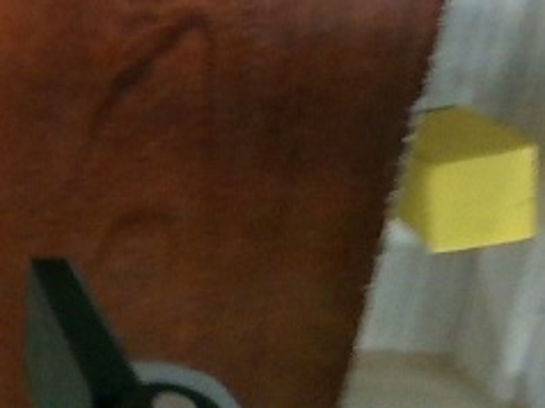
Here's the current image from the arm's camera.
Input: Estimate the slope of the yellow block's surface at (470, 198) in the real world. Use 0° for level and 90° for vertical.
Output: 2 deg
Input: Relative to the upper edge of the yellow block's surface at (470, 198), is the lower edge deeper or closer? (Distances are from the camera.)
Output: deeper
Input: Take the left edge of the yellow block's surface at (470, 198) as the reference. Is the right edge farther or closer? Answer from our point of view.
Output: farther
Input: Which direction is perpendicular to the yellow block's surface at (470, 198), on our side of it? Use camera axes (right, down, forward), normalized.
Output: [0.41, 0.46, -0.79]
